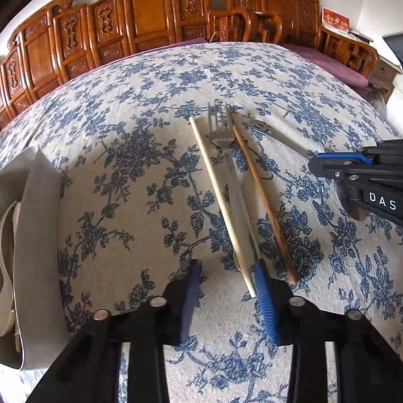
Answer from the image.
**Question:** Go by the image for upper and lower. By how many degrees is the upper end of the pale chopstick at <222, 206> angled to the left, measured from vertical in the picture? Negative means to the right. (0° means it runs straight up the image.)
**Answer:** 19

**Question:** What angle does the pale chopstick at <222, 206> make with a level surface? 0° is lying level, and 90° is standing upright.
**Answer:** 0 degrees

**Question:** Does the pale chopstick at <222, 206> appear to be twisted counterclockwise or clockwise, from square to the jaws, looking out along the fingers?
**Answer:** CCW

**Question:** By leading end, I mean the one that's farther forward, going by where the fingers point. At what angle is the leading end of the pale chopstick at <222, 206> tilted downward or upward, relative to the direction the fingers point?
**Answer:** Up by 48 degrees

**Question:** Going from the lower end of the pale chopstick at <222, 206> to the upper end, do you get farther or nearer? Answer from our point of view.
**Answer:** Farther

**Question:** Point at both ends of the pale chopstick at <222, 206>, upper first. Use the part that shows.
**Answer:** <191, 116> and <254, 297>

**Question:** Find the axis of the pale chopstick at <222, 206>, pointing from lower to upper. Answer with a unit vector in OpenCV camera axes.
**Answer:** (-0.23, -0.82, 0.53)

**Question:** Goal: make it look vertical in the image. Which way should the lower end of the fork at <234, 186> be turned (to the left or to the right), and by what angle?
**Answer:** Turn it left by 13 degrees

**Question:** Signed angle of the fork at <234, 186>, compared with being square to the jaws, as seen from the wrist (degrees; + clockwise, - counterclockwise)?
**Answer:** -13

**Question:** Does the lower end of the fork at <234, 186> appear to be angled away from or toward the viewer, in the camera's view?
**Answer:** Toward

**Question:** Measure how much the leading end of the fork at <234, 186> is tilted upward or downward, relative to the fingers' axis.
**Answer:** Up by 47 degrees

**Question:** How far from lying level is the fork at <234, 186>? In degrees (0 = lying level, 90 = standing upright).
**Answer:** 1 degree

